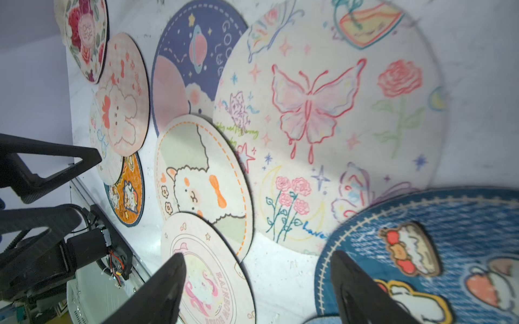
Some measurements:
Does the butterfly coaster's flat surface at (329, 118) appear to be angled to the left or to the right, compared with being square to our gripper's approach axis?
left
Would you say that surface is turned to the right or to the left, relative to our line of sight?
left
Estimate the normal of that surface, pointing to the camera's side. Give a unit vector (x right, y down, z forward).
[-0.53, 0.14, -0.84]
